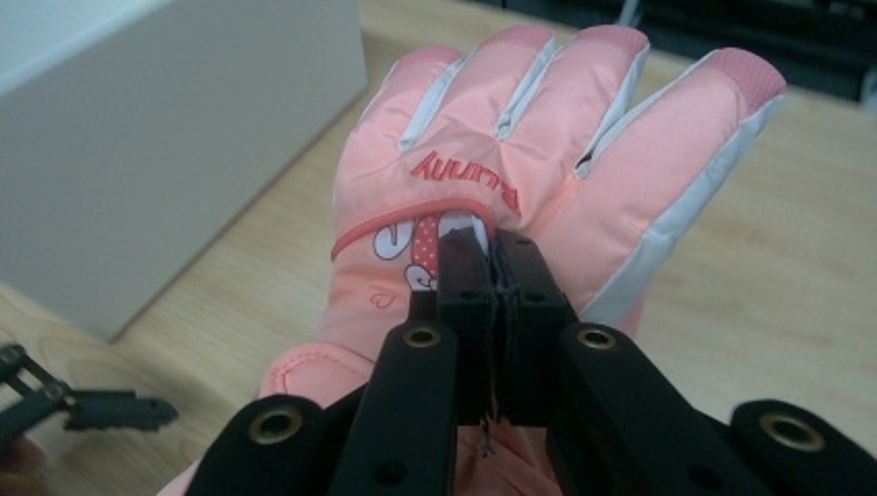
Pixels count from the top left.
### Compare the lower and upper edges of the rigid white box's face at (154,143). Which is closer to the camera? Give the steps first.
Normal (right, down, forward): [0.88, 0.40, -0.27]
Result: Upper.

